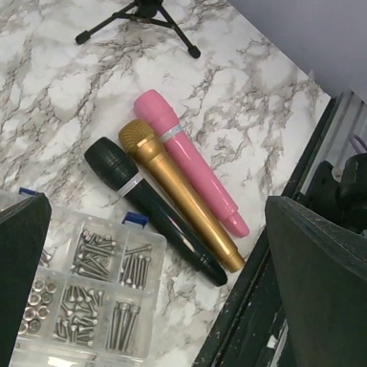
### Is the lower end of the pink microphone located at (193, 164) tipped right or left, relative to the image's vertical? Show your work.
Ends: lower (244, 237); upper (144, 93)
Result: right

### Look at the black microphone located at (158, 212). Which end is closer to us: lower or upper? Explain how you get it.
Ends: upper (93, 144); lower (225, 283)
Axis, lower to upper (right, down, forward): [-0.67, -0.72, -0.17]
Result: upper

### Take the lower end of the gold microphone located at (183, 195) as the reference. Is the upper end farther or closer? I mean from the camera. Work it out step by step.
Ends: upper (125, 125); lower (242, 267)
Axis, lower to upper (right, down, forward): [-0.63, -0.77, -0.11]
Result: closer

